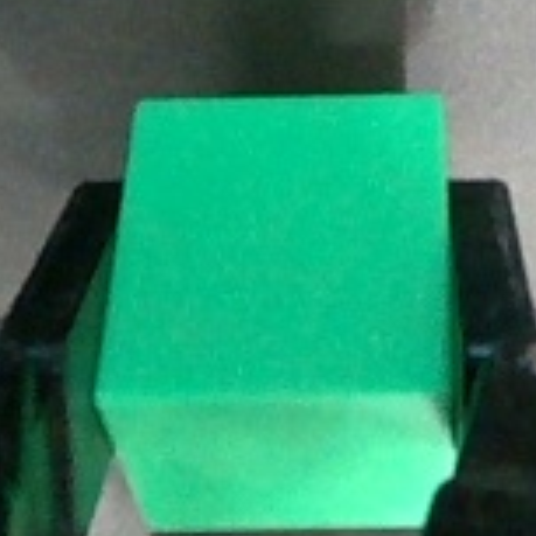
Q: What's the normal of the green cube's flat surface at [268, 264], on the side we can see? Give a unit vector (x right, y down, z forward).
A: [-0.06, -0.48, -0.88]
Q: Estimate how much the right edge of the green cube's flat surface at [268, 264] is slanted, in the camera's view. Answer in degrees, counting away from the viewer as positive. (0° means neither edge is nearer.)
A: -4
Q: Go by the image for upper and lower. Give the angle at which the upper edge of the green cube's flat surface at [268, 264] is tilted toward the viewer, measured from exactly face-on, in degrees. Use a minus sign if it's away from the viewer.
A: -29
